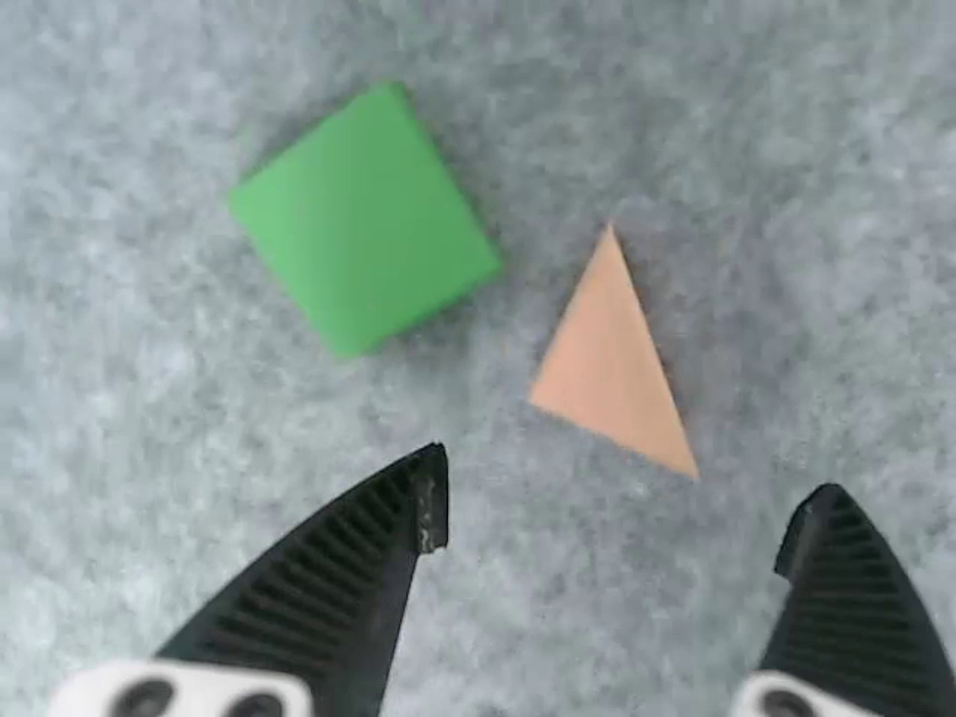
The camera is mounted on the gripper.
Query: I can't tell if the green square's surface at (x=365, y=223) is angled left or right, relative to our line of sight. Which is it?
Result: left
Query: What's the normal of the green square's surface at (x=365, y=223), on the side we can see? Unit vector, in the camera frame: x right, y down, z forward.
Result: (-0.08, 0.36, -0.93)
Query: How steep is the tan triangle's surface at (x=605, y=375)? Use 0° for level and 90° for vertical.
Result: 2°
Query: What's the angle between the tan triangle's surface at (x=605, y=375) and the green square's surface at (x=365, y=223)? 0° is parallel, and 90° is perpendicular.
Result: 3°
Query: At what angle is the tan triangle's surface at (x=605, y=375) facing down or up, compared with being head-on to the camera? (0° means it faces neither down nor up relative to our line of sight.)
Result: down by 21°
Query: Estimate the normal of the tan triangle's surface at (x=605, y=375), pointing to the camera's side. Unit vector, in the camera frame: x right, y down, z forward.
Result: (-0.12, 0.34, -0.93)
